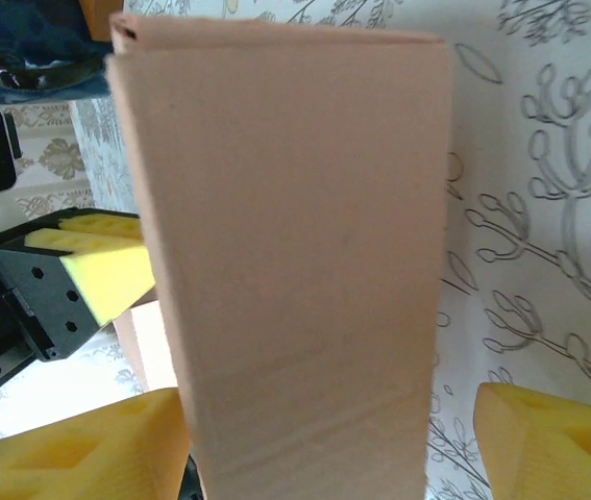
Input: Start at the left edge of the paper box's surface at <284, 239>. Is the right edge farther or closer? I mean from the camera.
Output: farther
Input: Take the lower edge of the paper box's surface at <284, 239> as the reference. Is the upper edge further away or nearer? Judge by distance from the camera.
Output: nearer
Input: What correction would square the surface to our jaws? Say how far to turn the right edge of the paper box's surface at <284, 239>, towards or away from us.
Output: turn it 24° towards us
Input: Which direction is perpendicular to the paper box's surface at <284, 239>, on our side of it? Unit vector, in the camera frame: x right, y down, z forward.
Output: [0.35, 0.35, -0.87]
